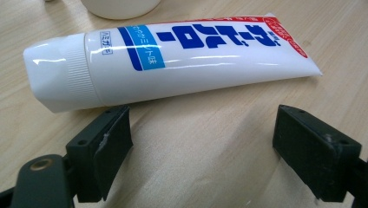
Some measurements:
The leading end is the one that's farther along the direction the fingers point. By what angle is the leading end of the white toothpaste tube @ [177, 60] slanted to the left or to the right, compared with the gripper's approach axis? 73° to the right
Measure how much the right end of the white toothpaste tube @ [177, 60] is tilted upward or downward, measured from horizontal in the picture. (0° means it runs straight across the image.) 7° upward
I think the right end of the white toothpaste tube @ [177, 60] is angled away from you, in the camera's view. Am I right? yes
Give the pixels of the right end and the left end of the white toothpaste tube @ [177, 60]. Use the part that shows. [323, 43] and [28, 79]
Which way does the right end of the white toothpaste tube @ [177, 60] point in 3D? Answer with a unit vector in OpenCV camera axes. (0.95, -0.18, 0.26)
